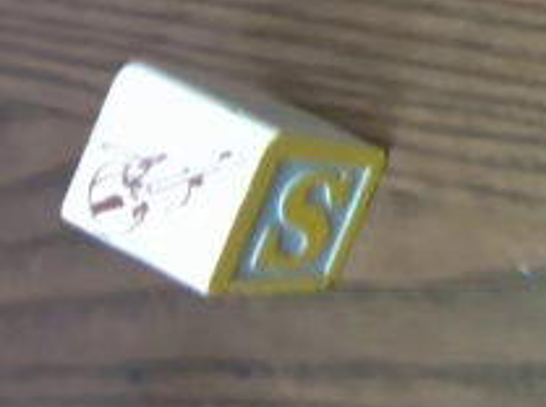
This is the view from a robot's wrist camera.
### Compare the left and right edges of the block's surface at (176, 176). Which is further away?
left

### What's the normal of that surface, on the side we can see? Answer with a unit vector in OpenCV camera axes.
[-0.65, -0.04, -0.76]

